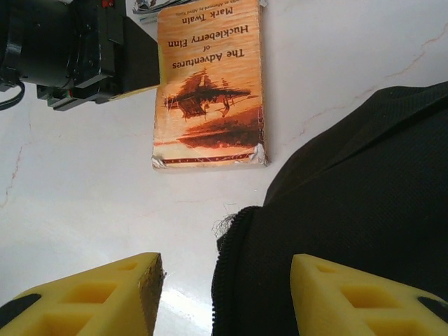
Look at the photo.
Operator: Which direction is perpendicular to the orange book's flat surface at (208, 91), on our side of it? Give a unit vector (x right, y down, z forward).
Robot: x=-0.26, y=-0.19, z=-0.95
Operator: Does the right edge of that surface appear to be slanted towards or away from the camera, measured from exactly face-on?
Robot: towards
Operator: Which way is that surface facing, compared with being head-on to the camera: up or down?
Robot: up
